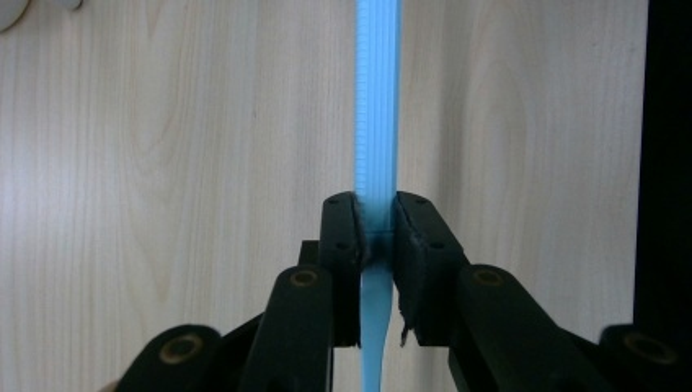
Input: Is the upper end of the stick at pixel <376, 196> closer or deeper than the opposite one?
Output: Closer.
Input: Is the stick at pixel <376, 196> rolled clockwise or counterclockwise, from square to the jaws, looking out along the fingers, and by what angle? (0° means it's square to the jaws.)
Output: 1 degree counterclockwise.
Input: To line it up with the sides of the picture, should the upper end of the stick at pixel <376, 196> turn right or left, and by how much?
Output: 0 degrees.
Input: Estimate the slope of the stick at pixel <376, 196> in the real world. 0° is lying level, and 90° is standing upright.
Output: 10 degrees.
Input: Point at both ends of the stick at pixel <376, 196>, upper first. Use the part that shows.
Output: <377, 0> and <375, 391>
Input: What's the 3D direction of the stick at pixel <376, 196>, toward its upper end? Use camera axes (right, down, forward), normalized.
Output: (-0.01, -0.98, -0.19)
